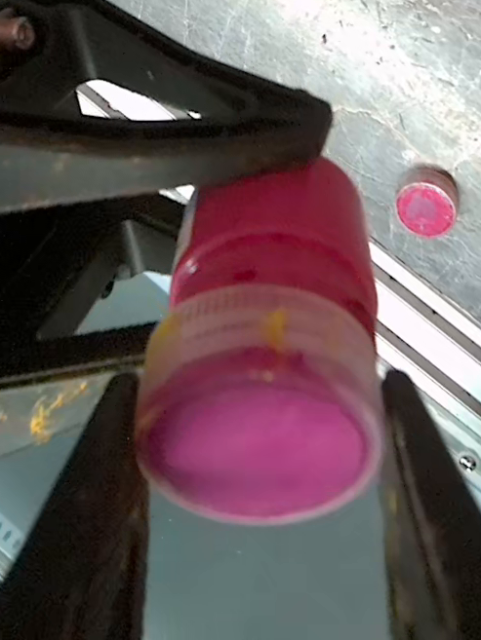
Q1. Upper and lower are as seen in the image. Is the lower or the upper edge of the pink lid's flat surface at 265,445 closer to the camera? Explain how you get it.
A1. Normal (right, down, forward): [-0.04, 0.76, -0.65]
Result: Upper.

